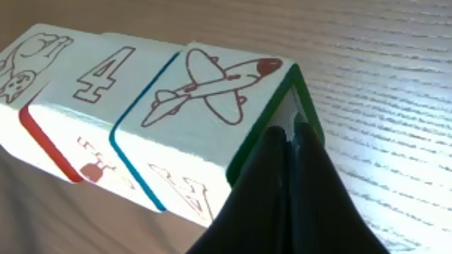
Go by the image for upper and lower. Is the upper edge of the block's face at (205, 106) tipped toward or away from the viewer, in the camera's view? away
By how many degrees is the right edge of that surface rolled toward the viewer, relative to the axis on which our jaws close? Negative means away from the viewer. 13
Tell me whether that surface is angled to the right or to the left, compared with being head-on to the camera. left
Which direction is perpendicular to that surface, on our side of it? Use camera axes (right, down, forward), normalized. x=-0.28, y=-0.61, z=-0.74
